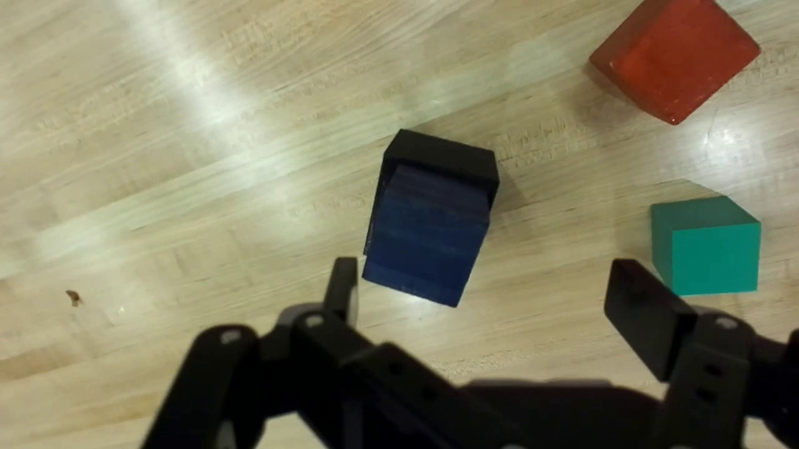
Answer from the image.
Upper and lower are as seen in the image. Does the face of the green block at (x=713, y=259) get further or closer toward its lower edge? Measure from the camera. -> further
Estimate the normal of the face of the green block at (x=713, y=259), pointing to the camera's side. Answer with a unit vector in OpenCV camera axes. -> [-0.18, 0.35, -0.92]
